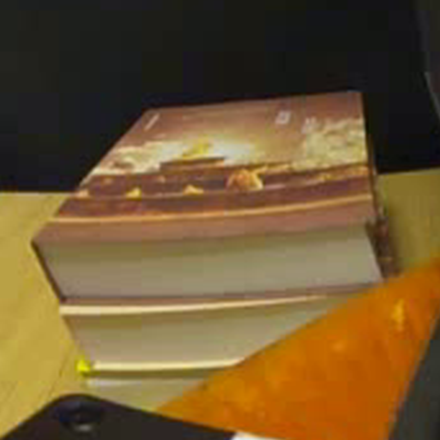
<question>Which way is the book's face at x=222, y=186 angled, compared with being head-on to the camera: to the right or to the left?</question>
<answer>to the left</answer>
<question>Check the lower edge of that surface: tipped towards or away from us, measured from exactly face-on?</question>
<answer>towards us</answer>
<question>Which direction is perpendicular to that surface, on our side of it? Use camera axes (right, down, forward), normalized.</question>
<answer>x=-0.20, y=-0.88, z=-0.42</answer>
